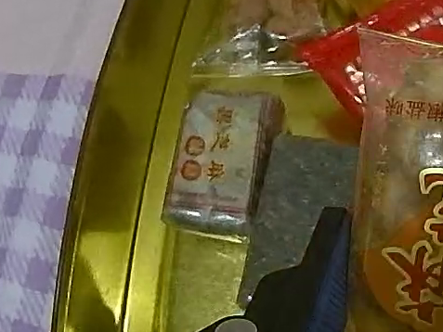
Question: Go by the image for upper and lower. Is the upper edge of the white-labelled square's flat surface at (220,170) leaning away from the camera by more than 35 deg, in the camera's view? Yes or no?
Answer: No.

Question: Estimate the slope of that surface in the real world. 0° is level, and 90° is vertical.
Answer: 3 deg.

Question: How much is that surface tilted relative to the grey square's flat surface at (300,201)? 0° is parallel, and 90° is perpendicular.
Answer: 6 deg.

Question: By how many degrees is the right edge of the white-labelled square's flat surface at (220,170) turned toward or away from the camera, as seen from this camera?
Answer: Toward by 15 deg.

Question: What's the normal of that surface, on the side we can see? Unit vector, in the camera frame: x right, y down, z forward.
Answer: (-0.25, -0.33, -0.91)

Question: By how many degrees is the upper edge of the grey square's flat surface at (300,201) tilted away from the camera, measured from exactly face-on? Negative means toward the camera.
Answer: 21

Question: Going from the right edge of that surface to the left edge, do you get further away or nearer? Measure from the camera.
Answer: Further away.

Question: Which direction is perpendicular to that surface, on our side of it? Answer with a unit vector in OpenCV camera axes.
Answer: (-0.29, -0.40, -0.87)

